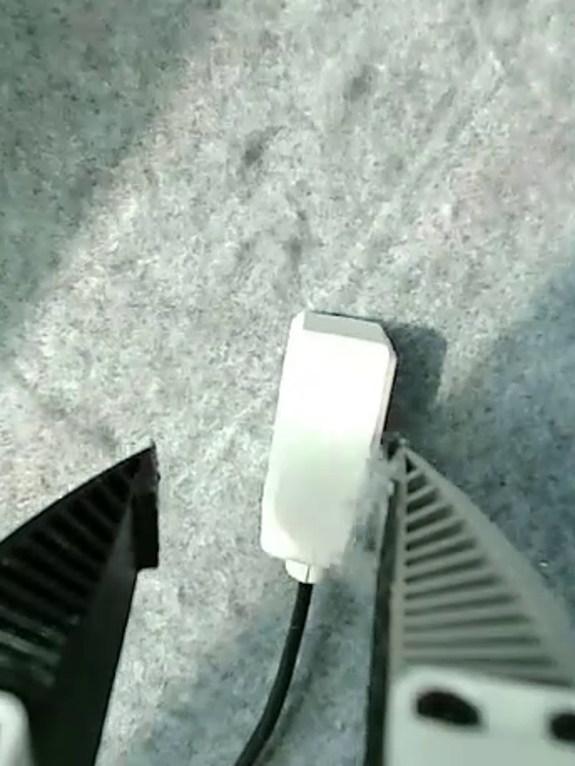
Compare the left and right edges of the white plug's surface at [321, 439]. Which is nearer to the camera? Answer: The right edge.
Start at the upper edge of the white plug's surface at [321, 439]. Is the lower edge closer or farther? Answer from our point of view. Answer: Farther.
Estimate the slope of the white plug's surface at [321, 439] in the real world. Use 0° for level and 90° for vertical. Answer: 11 degrees.
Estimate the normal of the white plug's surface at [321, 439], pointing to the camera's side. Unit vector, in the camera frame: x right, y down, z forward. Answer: [-0.19, 0.23, -0.96]
